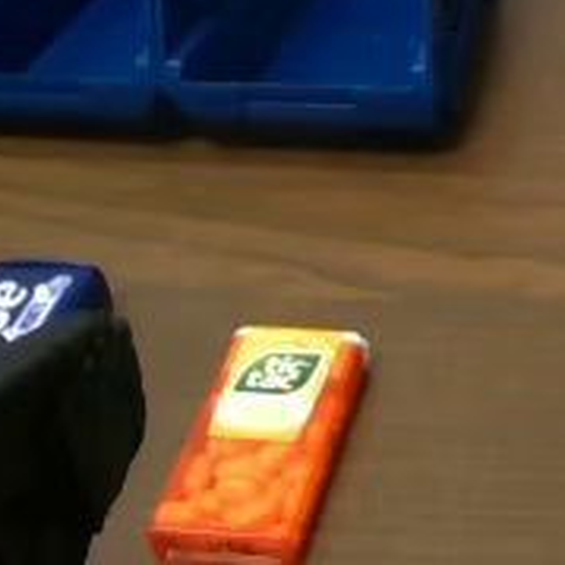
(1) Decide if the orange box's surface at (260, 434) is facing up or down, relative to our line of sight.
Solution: up
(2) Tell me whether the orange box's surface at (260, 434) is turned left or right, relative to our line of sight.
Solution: left
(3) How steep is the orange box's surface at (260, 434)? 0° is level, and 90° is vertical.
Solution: 1 degree
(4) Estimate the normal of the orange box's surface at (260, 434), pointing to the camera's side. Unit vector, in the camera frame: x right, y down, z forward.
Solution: x=-0.21, y=-0.71, z=-0.67
